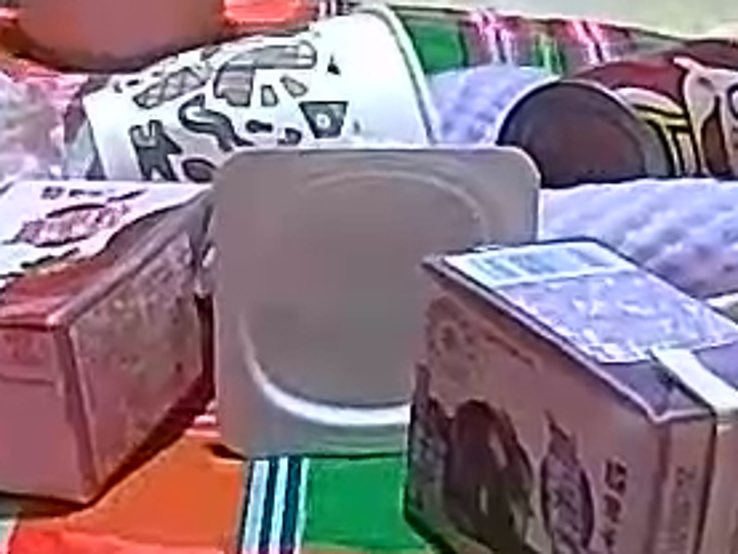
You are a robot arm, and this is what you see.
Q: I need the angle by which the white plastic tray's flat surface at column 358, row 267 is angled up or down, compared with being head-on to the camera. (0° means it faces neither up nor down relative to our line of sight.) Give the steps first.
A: Normal (right, down, forward): [0.20, 0.16, -0.97]
Result: Down by 9 degrees
